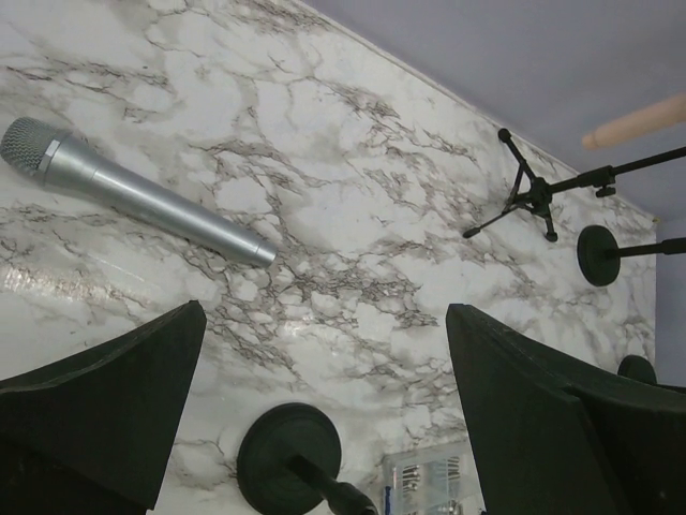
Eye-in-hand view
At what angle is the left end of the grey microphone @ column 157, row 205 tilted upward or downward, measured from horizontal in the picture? Upward by 26 degrees.
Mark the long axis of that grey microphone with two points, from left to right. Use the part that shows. column 6, row 132 and column 273, row 261
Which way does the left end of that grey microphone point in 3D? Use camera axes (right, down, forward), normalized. (-0.77, -0.41, -0.48)
